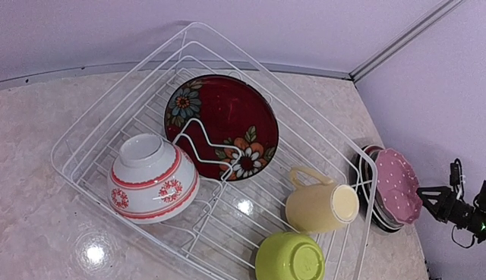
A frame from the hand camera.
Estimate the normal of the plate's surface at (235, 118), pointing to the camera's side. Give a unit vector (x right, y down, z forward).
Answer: (-0.26, 0.37, -0.89)
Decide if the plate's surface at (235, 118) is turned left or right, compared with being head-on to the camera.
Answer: left
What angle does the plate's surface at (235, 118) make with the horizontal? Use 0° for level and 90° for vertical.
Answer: 67°
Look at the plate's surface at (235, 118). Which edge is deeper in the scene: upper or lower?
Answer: lower
